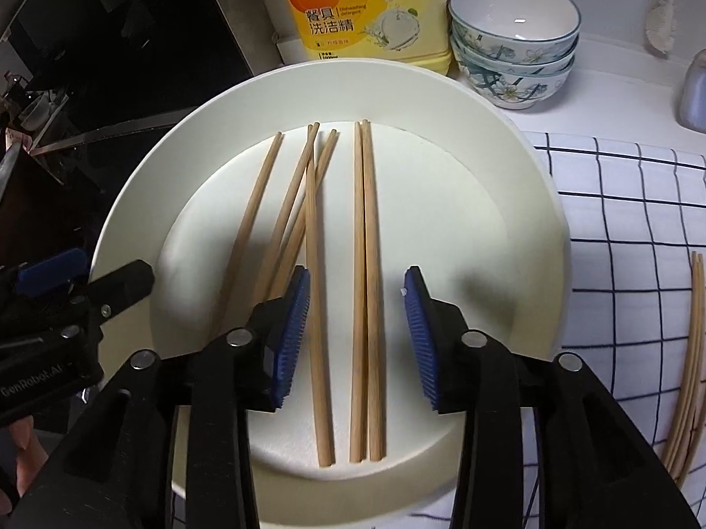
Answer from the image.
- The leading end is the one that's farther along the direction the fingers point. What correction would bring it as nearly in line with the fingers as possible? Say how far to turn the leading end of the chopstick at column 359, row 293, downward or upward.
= turn it downward by 44 deg
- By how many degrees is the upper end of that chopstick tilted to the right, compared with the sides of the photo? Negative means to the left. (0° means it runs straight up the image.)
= 0
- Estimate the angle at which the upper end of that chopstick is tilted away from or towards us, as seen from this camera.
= away from us by 21 deg
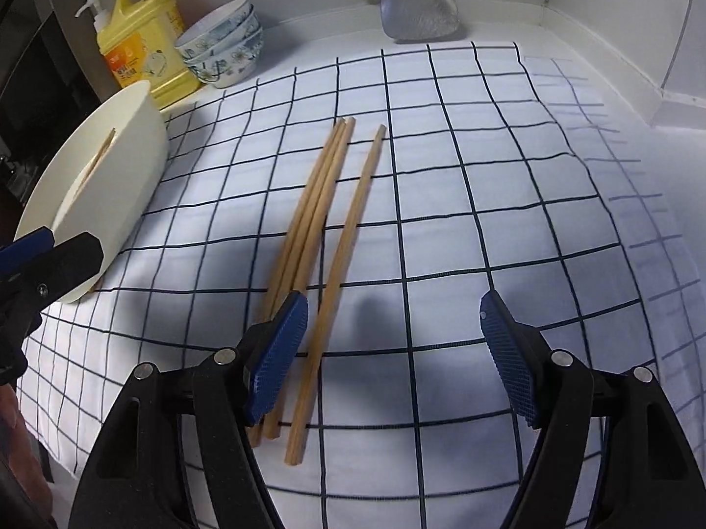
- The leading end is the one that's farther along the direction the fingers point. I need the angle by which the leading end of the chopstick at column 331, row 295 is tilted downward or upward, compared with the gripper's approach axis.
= upward by 43 deg
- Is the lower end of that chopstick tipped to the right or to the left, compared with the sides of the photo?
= to the left
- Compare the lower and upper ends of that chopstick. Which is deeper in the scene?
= the upper end
